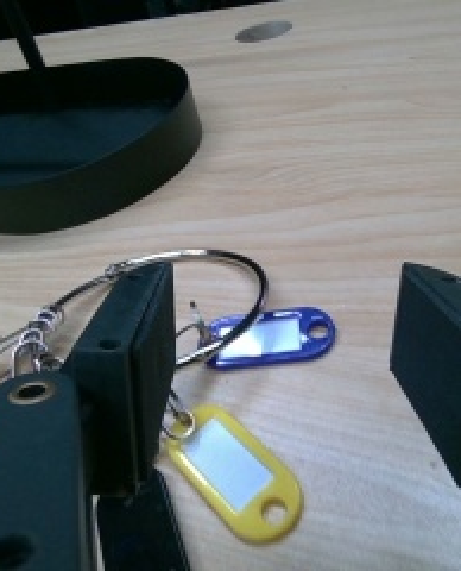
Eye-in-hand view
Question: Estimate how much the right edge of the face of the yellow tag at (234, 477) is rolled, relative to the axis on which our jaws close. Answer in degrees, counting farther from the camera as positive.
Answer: -12

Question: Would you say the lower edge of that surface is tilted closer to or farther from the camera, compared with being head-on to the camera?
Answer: closer

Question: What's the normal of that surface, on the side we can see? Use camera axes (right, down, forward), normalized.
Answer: x=-0.21, y=-0.71, z=-0.67

